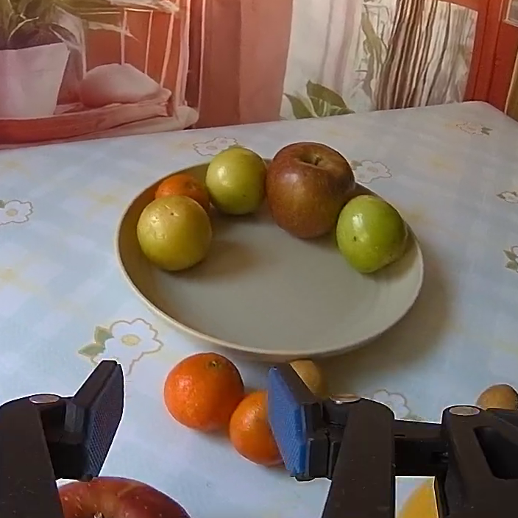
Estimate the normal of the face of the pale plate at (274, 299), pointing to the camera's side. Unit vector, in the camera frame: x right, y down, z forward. (0.10, -0.76, -0.64)
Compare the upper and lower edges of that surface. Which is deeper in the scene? Upper
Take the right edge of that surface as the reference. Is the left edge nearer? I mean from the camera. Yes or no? Yes
